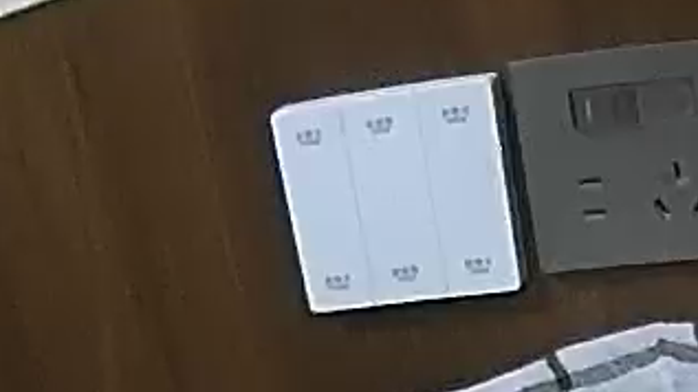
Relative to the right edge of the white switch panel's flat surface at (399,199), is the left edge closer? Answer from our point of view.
No.
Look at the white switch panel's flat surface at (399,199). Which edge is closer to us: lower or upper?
Upper.
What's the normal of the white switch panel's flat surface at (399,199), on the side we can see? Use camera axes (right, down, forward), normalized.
x=-0.33, y=0.26, z=-0.91
